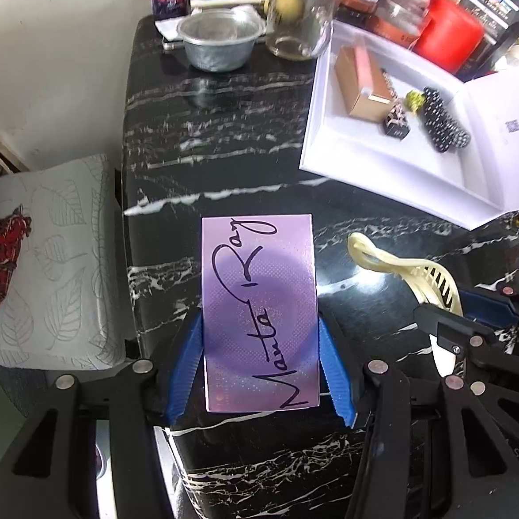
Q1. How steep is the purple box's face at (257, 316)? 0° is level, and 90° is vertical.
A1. 6°

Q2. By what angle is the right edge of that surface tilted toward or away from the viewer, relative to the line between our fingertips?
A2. away by 1°

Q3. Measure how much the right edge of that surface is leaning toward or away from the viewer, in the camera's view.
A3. away by 2°

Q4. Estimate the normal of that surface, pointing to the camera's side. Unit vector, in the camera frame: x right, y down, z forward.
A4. x=0.04, y=-0.15, z=-0.99

